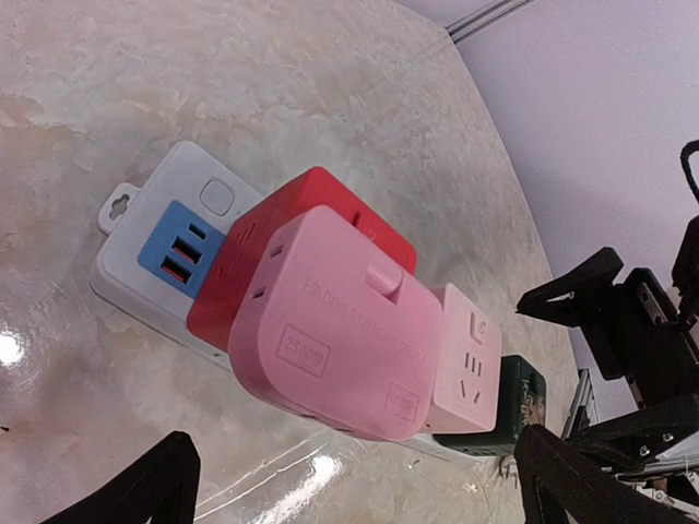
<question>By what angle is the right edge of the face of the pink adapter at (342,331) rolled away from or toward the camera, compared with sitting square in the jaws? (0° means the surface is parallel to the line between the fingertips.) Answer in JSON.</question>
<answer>{"direction": "away", "degrees": 41}</answer>
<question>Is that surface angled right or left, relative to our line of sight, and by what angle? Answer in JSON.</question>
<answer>{"direction": "right", "degrees": 40}</answer>
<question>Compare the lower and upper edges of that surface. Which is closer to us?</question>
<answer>Lower.</answer>
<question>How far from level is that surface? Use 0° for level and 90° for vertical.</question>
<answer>3 degrees.</answer>
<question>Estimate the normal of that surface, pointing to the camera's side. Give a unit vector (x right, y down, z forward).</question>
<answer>(0.65, -0.26, -0.72)</answer>
